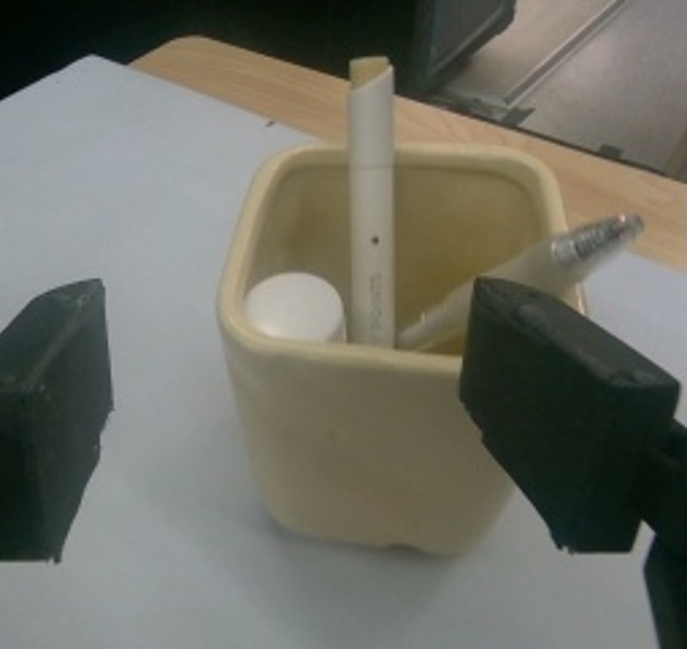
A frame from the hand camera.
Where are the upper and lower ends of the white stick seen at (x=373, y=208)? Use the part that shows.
(x=372, y=57) and (x=373, y=347)
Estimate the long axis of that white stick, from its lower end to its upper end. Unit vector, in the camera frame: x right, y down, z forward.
(-0.01, -0.97, -0.23)
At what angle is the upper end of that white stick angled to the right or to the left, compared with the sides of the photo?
0°
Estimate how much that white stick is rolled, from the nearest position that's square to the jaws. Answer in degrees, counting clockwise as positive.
-3
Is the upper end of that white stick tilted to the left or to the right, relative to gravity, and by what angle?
To the left by 5°
